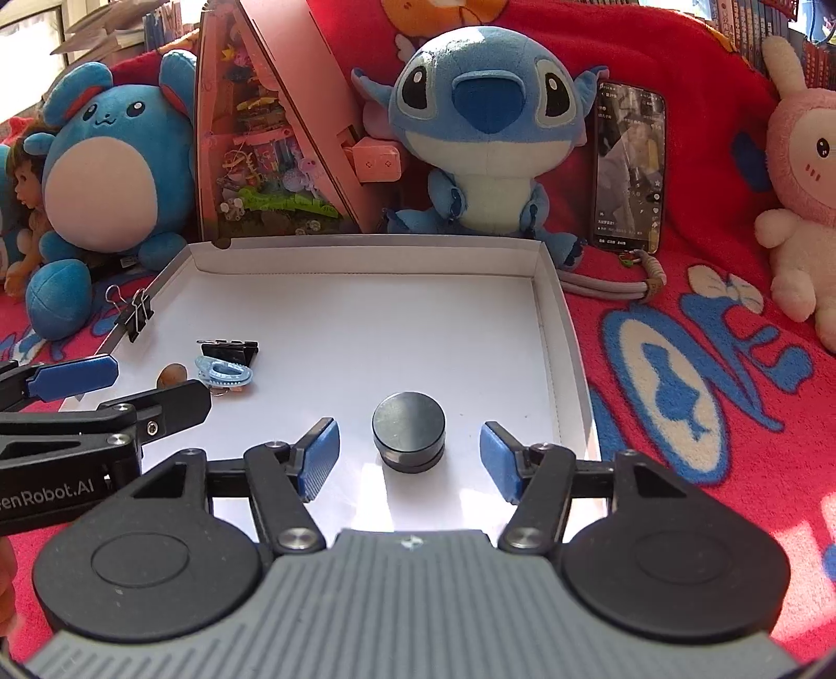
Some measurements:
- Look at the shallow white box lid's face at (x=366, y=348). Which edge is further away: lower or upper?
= upper
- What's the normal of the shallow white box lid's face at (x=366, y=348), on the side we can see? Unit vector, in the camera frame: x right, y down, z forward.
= x=-0.03, y=-0.69, z=-0.72
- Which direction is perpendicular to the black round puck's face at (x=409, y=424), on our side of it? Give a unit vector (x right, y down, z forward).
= x=-0.06, y=-0.66, z=-0.75
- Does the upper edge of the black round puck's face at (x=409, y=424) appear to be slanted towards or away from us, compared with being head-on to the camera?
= away
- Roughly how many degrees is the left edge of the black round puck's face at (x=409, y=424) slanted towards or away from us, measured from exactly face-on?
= 5 degrees away
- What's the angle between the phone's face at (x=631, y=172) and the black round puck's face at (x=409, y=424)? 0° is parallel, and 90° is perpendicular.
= 64 degrees
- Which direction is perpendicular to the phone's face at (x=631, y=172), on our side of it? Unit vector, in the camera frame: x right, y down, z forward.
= x=-0.12, y=0.38, z=-0.92
